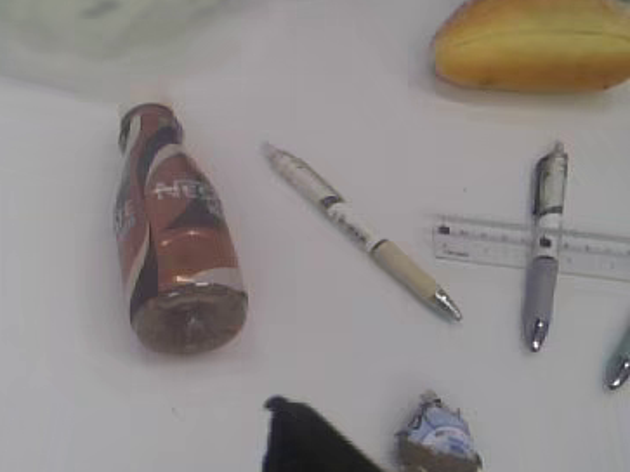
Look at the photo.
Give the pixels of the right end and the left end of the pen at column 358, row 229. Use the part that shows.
column 459, row 320 and column 265, row 144
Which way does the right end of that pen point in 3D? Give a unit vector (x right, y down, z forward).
[0.65, 0.65, -0.40]
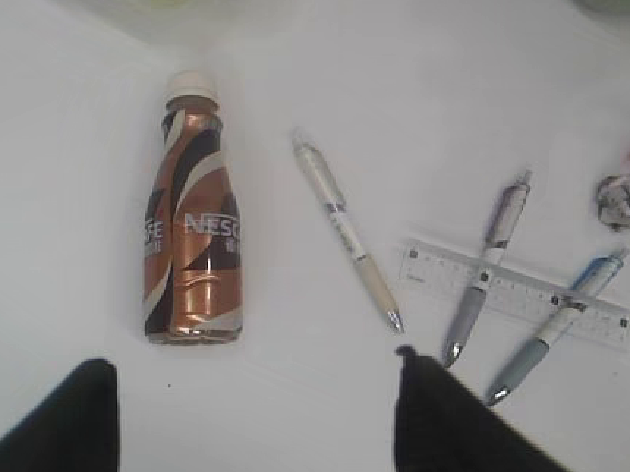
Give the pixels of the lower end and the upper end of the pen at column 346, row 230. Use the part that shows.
column 400, row 333 and column 295, row 131
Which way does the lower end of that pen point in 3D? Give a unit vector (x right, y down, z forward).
[0.45, 0.89, -0.06]
